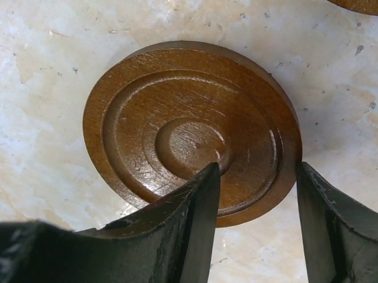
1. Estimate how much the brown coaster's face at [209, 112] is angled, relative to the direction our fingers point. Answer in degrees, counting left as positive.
4
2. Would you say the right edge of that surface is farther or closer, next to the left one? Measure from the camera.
Closer.
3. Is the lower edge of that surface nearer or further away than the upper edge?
Further away.
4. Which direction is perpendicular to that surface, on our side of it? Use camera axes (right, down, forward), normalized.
[-0.28, 0.54, -0.79]
